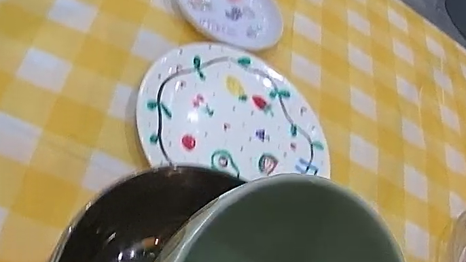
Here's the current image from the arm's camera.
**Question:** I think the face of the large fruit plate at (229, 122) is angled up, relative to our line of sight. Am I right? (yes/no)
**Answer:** Yes

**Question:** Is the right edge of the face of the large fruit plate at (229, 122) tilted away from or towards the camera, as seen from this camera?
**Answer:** Away

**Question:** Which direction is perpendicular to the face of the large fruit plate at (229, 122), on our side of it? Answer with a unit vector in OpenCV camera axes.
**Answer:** [0.47, -0.48, -0.74]

